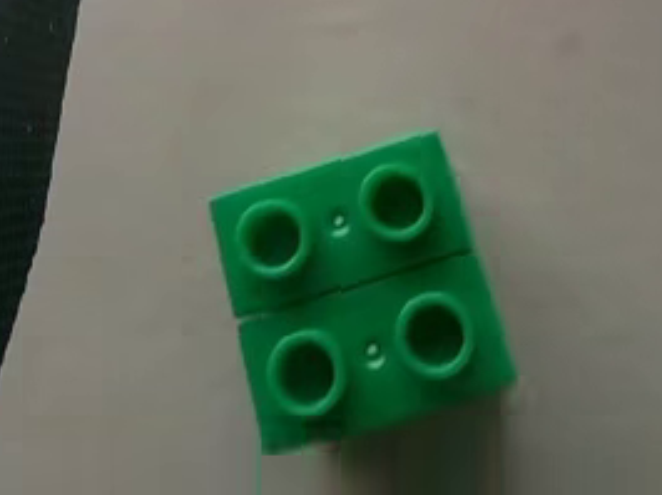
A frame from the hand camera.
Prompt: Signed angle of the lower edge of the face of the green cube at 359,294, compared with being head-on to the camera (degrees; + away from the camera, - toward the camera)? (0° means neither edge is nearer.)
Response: -6

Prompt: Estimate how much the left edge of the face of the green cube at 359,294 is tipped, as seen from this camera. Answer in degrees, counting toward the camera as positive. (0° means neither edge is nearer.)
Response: -6

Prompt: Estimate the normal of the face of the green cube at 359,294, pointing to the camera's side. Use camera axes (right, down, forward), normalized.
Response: (-0.12, -0.15, -0.98)

